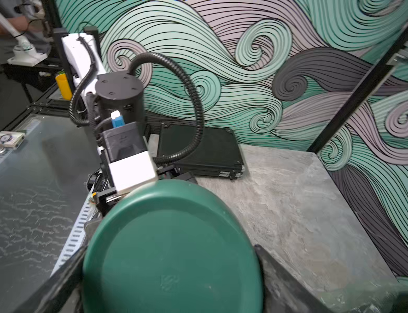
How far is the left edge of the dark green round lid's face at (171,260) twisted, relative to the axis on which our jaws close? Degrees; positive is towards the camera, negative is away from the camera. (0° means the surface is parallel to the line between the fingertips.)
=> -2
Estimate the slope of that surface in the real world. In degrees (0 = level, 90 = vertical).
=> 47 degrees
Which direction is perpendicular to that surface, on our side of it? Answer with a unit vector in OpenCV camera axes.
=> x=0.16, y=0.04, z=-0.99
